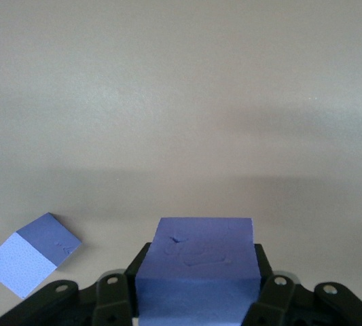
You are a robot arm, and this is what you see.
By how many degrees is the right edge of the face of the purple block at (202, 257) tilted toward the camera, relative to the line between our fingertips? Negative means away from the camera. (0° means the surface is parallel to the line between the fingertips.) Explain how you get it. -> Normal (right, down, forward): [-0.01, -0.95, -0.30]
Line between the fingertips: [0.99, -0.02, -0.15]
Result: -3
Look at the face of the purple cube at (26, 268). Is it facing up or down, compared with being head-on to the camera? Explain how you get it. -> Normal (right, down, forward): [-0.12, 0.18, -0.98]
Result: down
